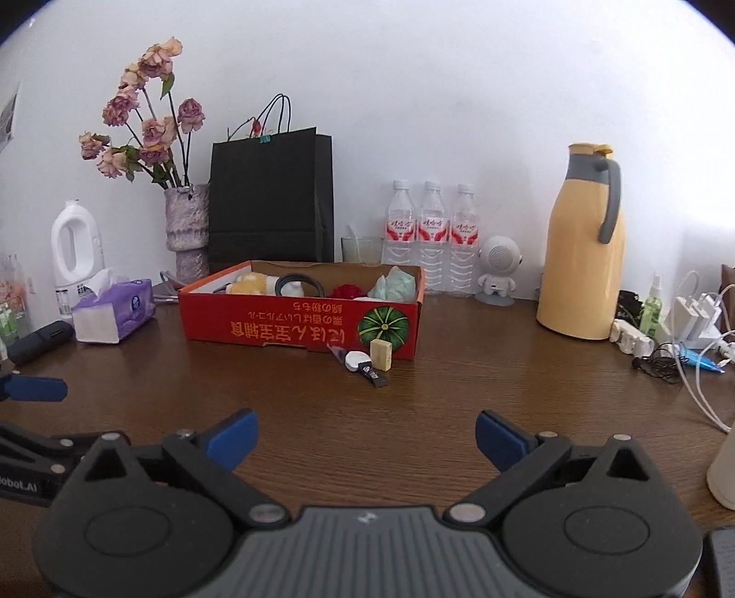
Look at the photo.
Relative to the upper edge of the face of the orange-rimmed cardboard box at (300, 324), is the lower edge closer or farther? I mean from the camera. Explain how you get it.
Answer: Normal (right, down, forward): x=-0.15, y=0.33, z=-0.93
Result: farther
